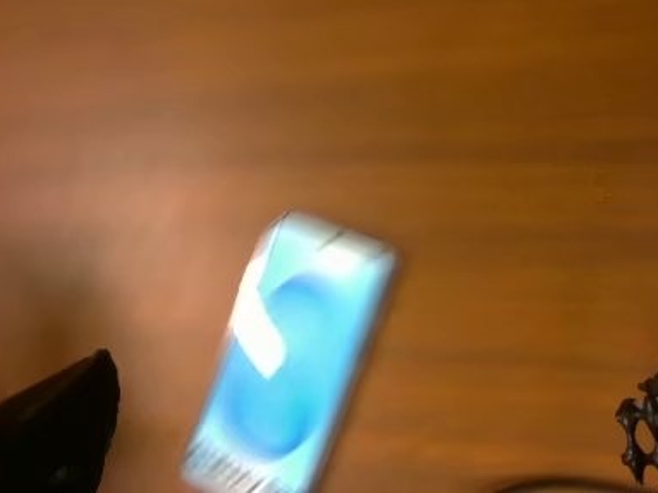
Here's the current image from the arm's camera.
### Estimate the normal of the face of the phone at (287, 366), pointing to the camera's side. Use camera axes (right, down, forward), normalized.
x=-0.37, y=-0.09, z=-0.92

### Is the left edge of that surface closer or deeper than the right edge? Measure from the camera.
Deeper

